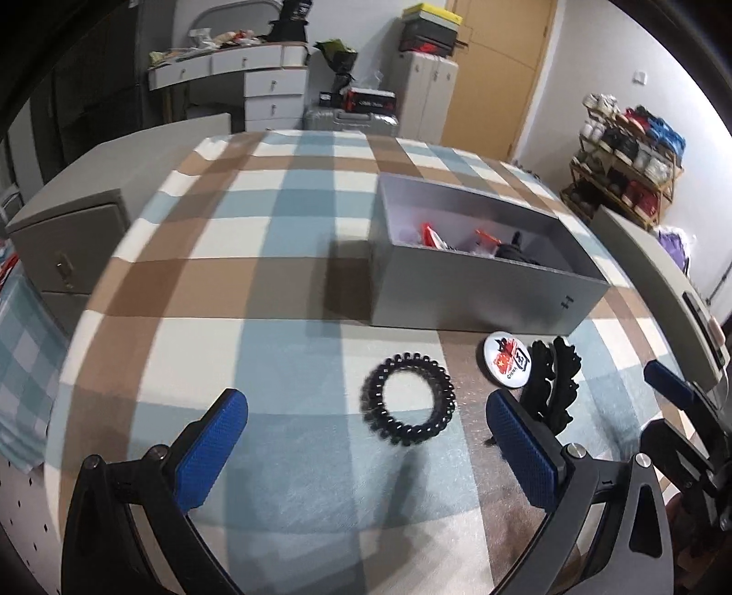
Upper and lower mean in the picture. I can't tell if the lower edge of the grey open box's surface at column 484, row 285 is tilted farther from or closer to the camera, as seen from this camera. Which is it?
farther from the camera
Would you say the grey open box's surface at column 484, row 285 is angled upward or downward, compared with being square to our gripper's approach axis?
downward
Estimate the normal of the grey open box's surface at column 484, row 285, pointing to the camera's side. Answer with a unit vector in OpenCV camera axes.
(0.03, 0.72, -0.69)
